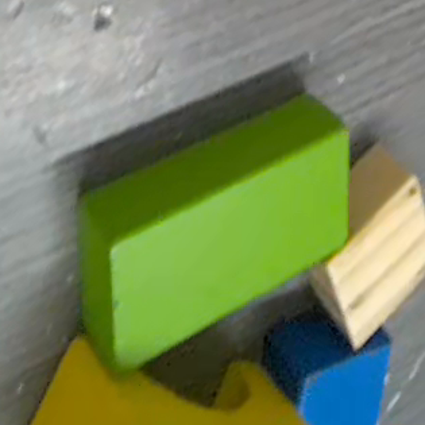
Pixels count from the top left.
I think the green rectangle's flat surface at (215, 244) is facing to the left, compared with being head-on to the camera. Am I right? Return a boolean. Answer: False
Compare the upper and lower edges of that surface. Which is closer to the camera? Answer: Upper
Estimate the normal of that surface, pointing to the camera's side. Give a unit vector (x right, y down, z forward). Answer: (0.54, 0.52, -0.66)
